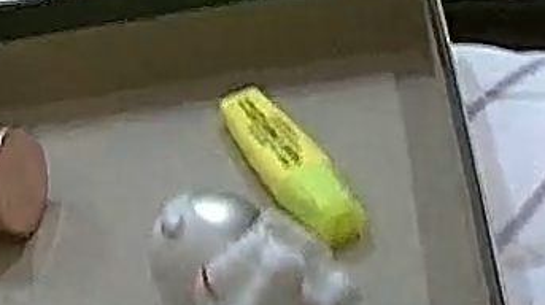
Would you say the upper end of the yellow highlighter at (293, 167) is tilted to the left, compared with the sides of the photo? yes
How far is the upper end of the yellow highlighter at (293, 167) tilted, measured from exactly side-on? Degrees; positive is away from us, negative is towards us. 51
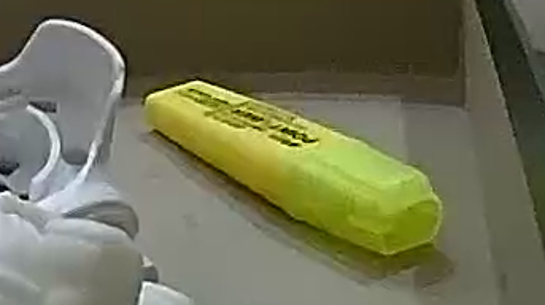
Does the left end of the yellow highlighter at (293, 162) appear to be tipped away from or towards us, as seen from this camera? away
